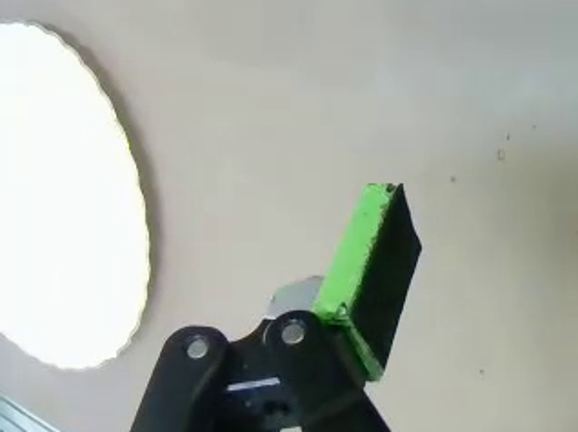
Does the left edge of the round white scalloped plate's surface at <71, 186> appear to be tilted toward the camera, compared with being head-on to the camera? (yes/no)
no
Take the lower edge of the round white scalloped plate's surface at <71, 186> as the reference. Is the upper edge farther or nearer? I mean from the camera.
nearer
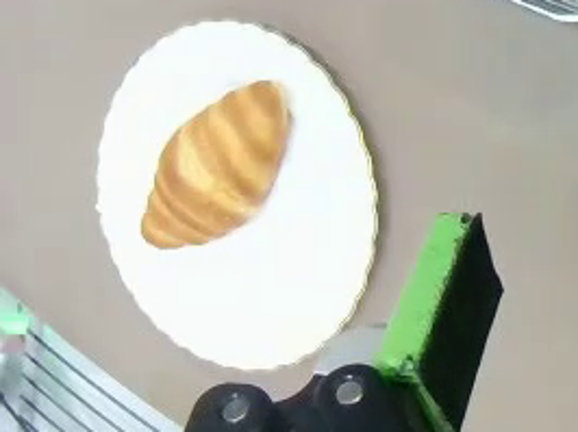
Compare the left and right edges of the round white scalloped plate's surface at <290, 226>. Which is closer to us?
right
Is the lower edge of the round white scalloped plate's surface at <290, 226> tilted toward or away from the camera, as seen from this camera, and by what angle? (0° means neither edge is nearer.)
away by 8°
